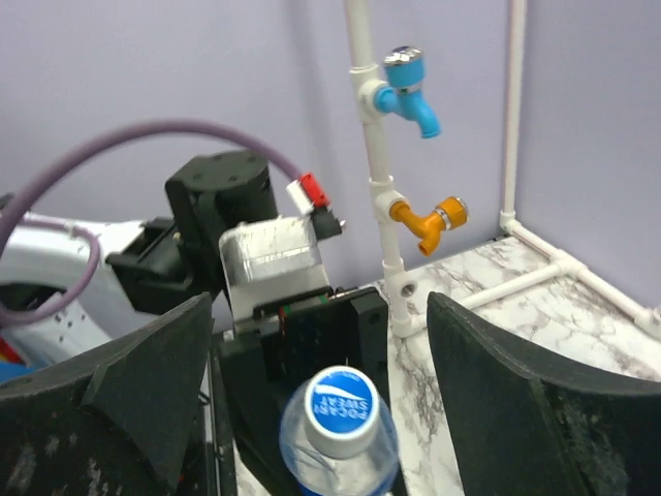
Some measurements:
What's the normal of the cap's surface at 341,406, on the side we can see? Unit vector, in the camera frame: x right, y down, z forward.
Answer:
(-0.11, -0.60, -0.79)
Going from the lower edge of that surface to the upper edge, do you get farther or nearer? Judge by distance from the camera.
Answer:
Farther.
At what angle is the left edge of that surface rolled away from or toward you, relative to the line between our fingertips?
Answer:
Away by 5°.
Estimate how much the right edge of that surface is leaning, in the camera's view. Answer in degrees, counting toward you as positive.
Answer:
6
